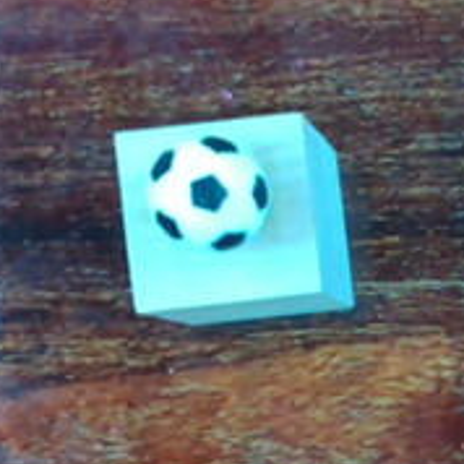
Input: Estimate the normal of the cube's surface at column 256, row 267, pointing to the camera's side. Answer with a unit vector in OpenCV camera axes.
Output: [-0.25, -0.11, -0.96]
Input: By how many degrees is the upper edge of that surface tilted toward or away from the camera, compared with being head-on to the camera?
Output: 5° away
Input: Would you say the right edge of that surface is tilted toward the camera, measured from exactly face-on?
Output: yes
